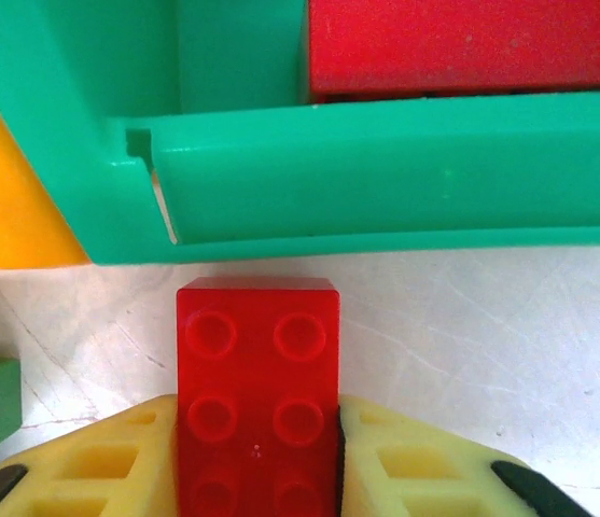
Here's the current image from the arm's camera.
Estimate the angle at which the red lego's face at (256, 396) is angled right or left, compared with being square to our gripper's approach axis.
Left by 2°.
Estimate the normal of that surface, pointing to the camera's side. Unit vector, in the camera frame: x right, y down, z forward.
x=0.07, y=0.05, z=-1.00
